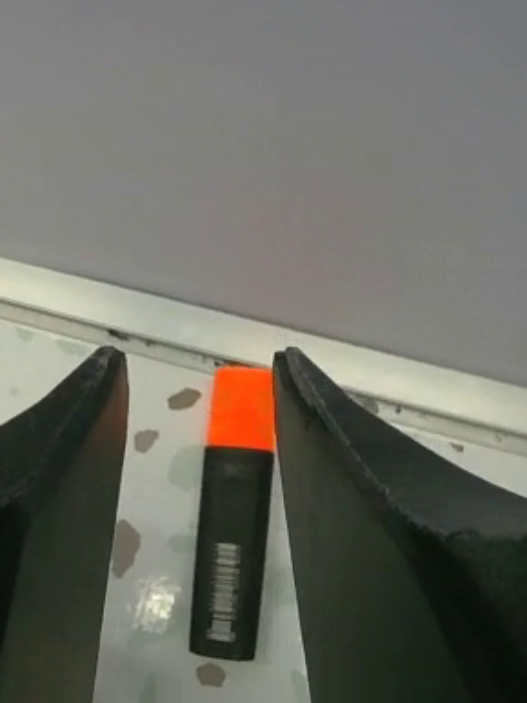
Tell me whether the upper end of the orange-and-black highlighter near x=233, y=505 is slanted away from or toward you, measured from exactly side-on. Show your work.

Ends: upper x=243, y=367; lower x=221, y=658
Axis, lower to upper (right, down, forward): (0.06, -0.93, 0.36)
Result: away

